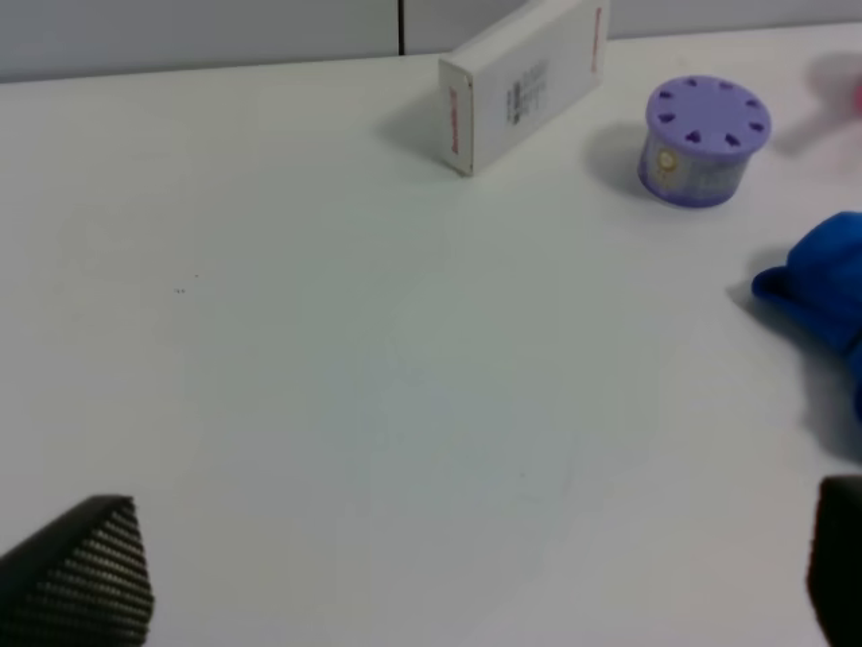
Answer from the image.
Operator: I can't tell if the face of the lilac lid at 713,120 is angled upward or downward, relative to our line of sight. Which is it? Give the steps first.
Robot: Normal (right, down, forward): x=-0.01, y=-0.58, z=-0.81
Result: up
